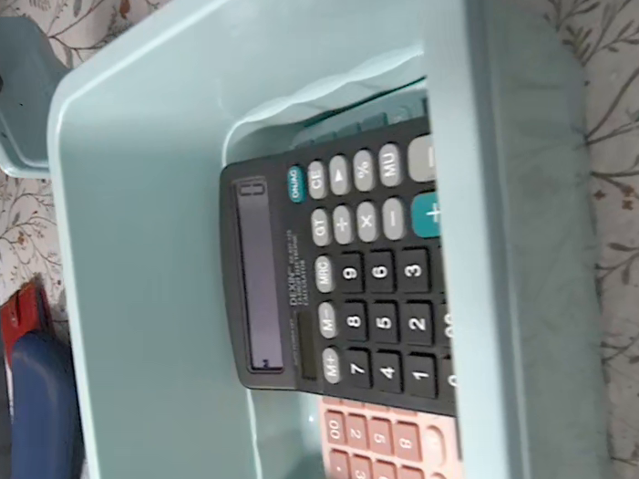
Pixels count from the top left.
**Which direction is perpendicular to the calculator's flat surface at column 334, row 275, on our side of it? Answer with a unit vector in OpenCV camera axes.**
[-0.64, 0.07, -0.76]

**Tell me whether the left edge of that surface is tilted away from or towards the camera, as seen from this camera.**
Away from the camera

